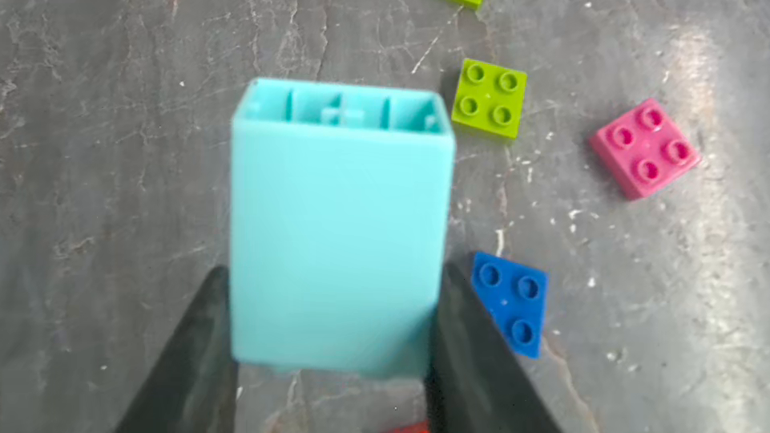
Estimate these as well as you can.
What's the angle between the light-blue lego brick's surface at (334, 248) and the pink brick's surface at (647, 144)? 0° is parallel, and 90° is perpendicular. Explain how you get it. Normal (right, down, forward): x=0.03, y=0.56, z=-0.83
Other normal: x=-0.15, y=-0.04, z=-0.99
Result: 38 degrees
